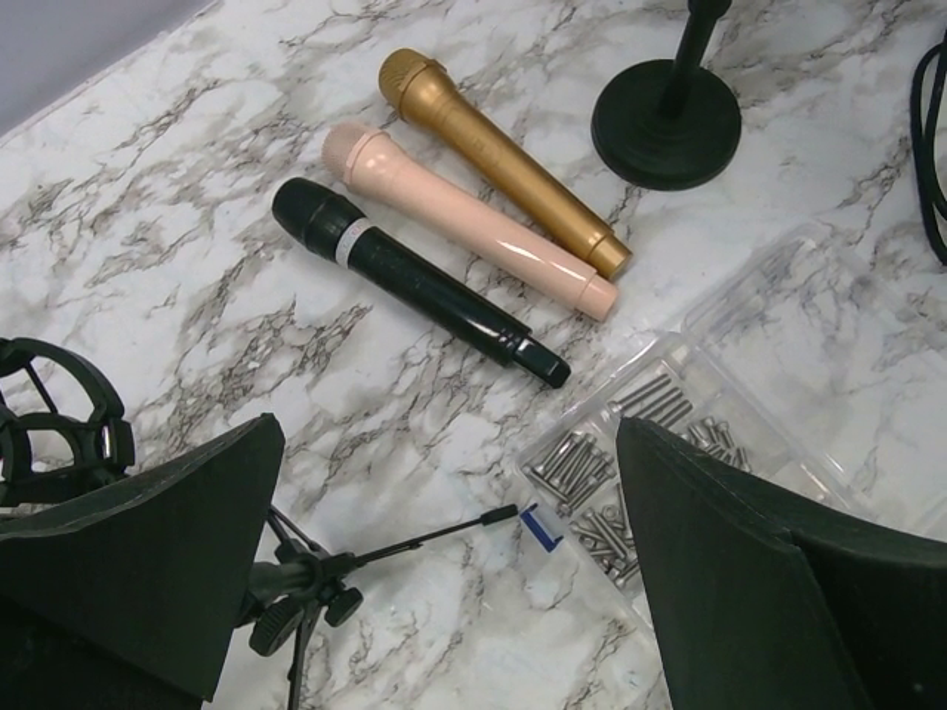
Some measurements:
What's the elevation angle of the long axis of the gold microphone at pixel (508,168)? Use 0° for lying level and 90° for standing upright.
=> 4°
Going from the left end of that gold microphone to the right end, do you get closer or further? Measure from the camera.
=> closer
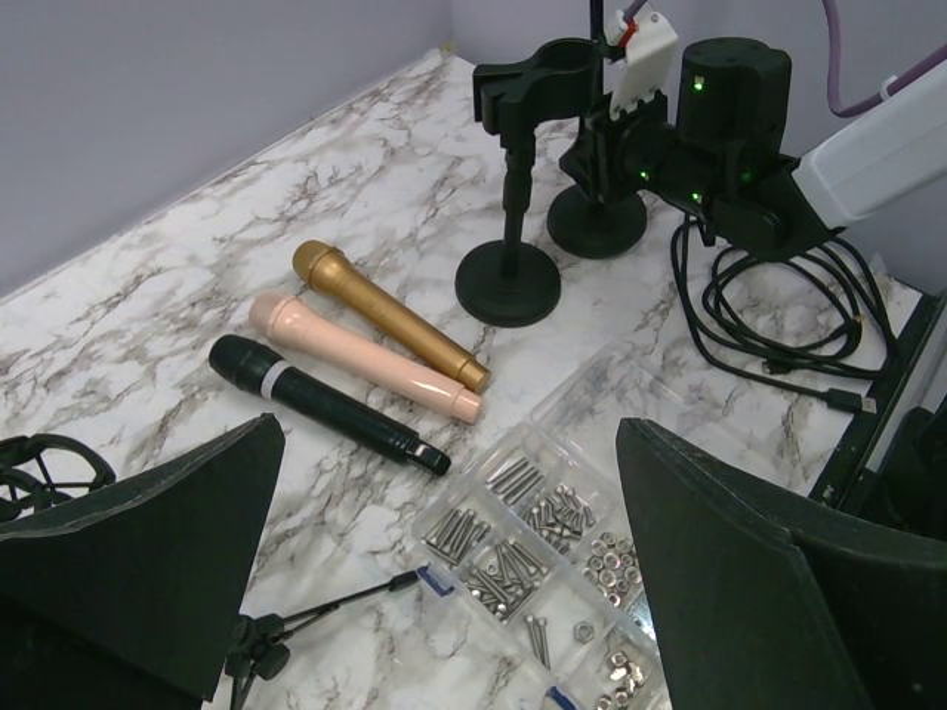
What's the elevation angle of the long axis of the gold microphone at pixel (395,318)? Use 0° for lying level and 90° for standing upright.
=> 4°
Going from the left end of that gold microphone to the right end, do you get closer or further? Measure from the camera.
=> closer
